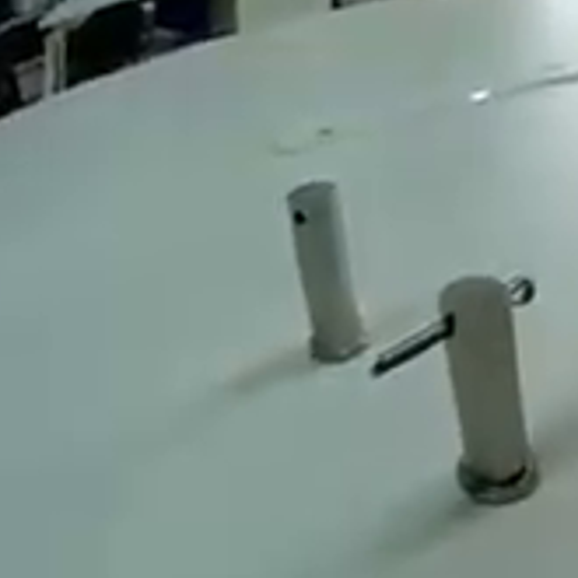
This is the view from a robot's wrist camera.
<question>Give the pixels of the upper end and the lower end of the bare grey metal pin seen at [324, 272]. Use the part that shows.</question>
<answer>[311, 182] and [342, 361]</answer>
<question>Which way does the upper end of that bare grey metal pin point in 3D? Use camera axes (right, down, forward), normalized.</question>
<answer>[-0.22, -0.87, -0.45]</answer>
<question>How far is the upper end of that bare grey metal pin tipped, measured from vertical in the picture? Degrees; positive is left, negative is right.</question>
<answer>10</answer>
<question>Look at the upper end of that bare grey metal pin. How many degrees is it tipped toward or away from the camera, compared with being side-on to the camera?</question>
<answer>27 degrees toward.</answer>
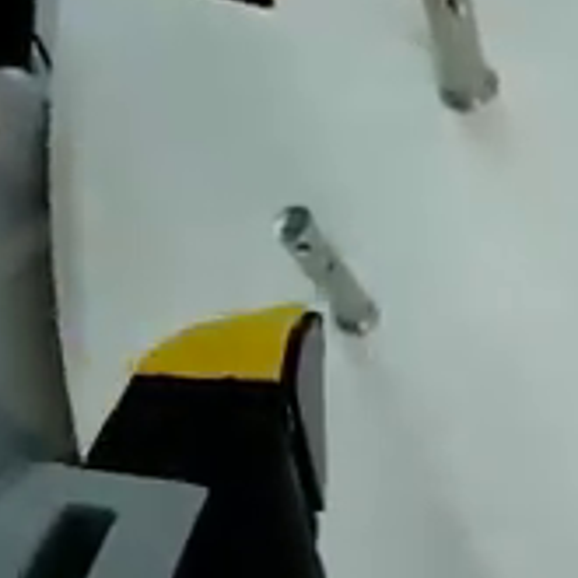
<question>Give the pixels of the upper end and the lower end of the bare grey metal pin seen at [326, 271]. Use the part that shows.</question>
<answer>[285, 210] and [370, 330]</answer>
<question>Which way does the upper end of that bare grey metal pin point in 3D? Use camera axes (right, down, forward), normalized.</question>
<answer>[-0.39, -0.48, -0.79]</answer>
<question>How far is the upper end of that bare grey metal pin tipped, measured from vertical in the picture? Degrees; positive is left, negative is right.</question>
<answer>35</answer>
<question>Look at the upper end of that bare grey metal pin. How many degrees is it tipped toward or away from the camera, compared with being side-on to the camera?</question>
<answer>53 degrees toward.</answer>
